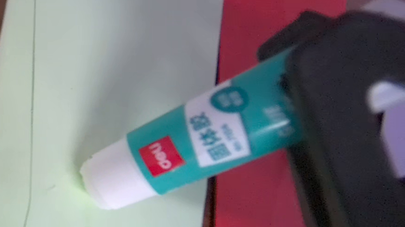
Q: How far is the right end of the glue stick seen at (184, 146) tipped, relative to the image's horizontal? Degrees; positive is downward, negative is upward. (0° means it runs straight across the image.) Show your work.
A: Ends: right (318, 84); left (87, 191)
Result: -25
